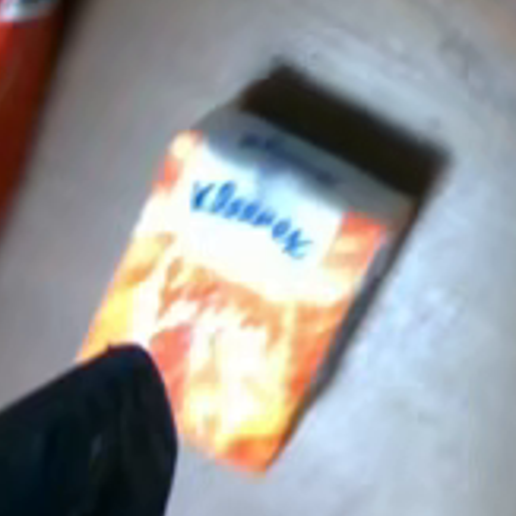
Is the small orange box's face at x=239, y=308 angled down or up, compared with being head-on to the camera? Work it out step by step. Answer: Normal (right, down, forward): (-0.34, 0.45, -0.83)
Result: Down
